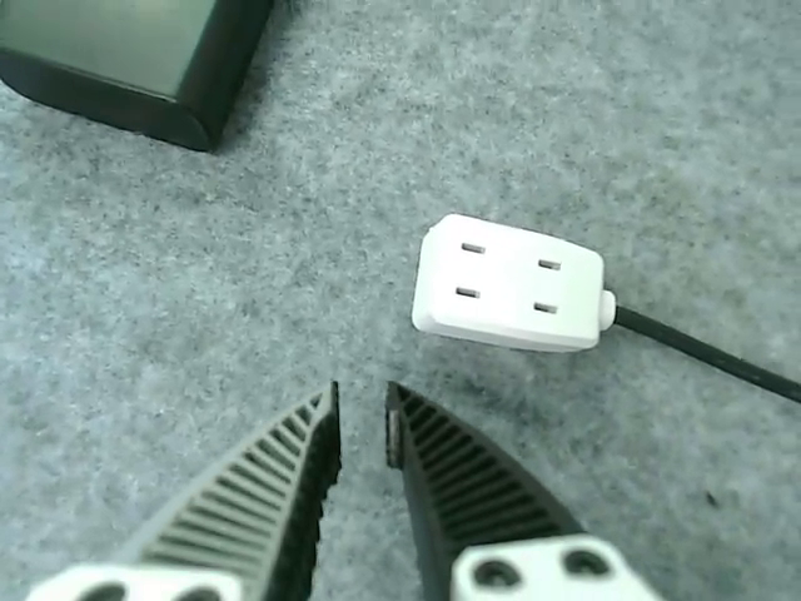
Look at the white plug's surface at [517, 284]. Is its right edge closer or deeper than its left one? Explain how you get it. Normal (right, down, forward): x=0.23, y=-0.14, z=-0.96
Result: Deeper.
